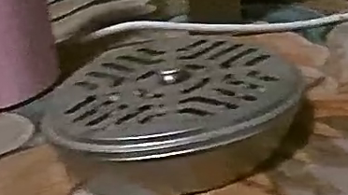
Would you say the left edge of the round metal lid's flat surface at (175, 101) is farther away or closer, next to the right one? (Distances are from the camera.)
farther away
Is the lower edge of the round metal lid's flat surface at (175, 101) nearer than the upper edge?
yes
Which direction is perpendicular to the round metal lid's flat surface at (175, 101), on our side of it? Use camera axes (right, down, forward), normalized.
(-0.11, -0.87, -0.48)
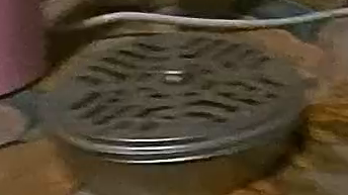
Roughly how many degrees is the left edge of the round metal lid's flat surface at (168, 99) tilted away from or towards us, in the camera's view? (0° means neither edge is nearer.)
away by 4°
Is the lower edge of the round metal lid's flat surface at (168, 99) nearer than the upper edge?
yes
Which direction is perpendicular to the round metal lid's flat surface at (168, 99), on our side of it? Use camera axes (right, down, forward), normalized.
(-0.03, -0.87, -0.50)
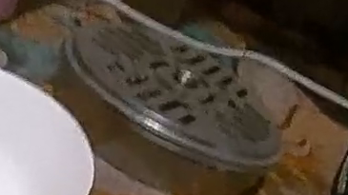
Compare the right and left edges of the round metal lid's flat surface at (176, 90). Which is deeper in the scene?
right
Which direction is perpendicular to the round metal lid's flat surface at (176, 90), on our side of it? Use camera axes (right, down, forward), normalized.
(0.47, -0.78, -0.41)
